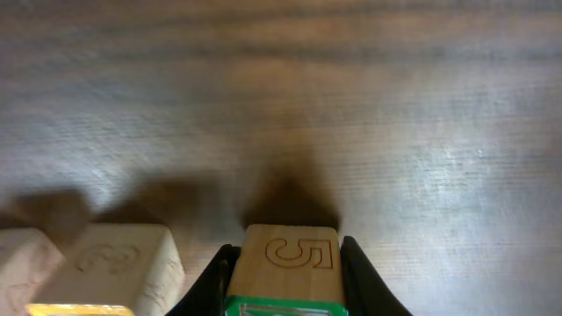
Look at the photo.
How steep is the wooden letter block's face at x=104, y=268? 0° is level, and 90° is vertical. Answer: 87 degrees.
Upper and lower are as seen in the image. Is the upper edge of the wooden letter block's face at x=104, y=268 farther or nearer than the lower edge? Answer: Farther.
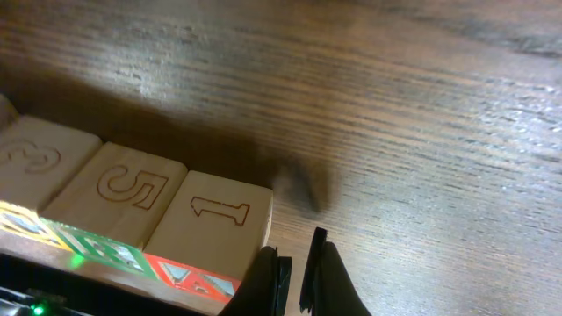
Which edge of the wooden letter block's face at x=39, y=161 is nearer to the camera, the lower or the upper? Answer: The lower edge.
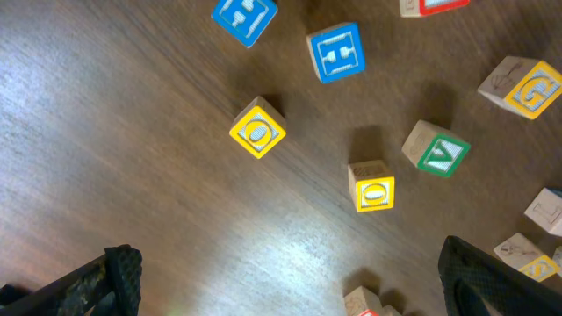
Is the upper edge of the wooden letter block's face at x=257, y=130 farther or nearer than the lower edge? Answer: Nearer.
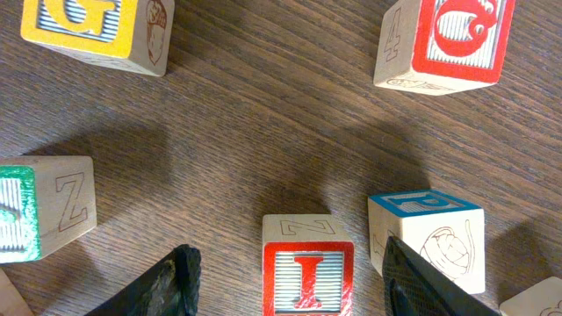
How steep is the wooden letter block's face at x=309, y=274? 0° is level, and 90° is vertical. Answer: 3 degrees.
